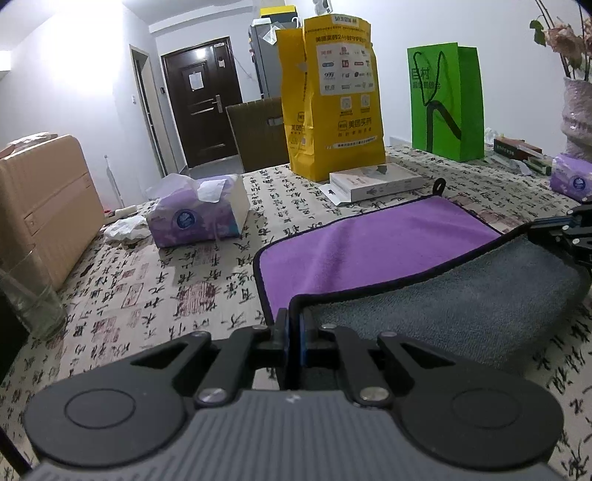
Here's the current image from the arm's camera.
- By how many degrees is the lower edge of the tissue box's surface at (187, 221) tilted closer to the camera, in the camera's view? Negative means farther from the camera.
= -24
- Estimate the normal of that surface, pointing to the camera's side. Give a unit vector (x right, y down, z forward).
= (-0.02, 0.44, -0.90)
